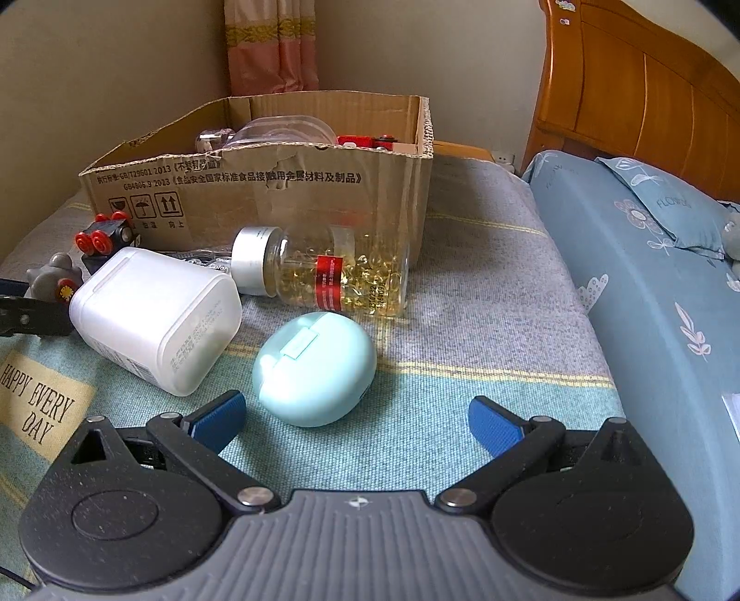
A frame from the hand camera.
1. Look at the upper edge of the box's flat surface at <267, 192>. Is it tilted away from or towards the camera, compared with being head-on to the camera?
Towards
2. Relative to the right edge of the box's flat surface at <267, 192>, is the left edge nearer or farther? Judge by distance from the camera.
Farther
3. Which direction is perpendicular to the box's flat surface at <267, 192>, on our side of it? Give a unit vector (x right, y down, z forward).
[-0.11, 0.66, -0.74]
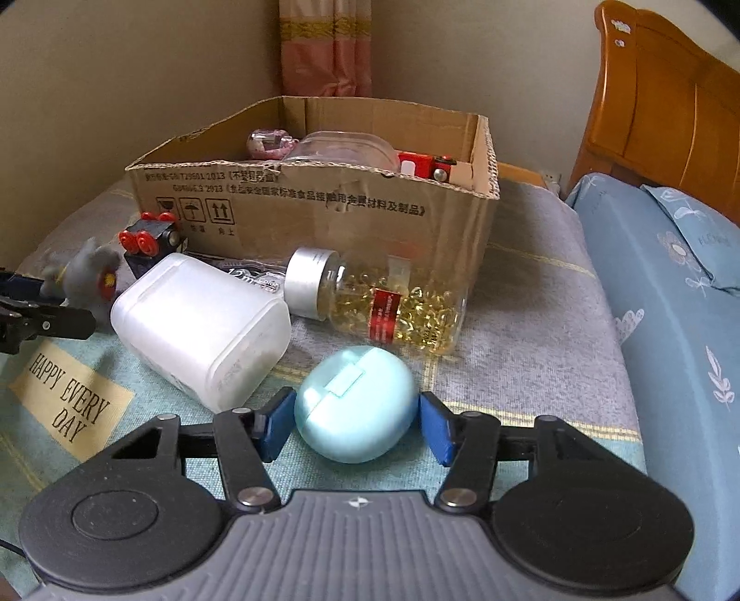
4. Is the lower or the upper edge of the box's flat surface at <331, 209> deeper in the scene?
Lower
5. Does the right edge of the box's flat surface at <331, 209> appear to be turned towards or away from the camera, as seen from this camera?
Towards
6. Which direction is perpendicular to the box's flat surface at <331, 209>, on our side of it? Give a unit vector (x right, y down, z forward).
[-0.25, 0.65, -0.72]
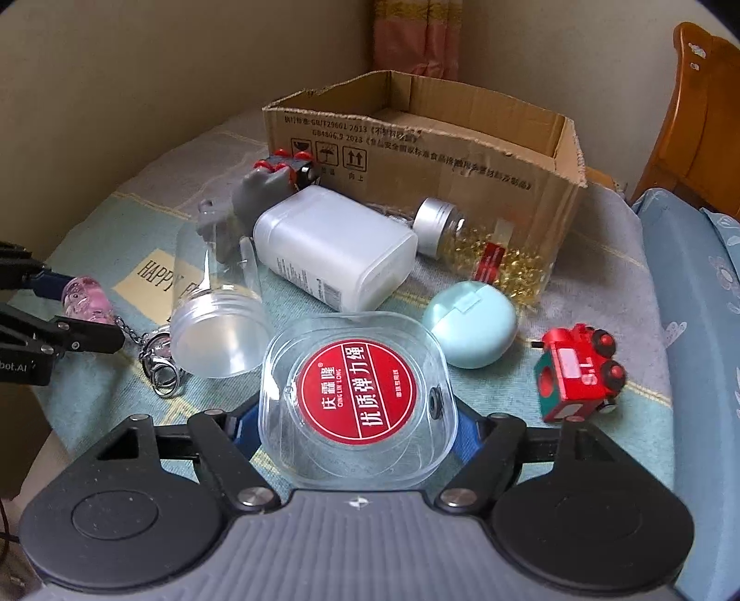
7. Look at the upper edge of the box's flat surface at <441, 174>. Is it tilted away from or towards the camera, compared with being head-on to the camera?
Towards
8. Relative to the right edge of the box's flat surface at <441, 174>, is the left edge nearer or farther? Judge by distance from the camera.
Farther
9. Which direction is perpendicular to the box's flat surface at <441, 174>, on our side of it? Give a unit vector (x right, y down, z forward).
[-0.44, 0.65, -0.63]
